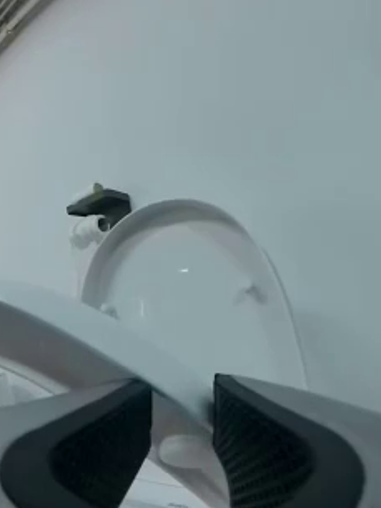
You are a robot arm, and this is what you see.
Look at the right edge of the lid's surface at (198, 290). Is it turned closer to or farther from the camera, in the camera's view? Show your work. Normal (right, down, forward): x=-0.39, y=-0.16, z=-0.91
Result: Closer.
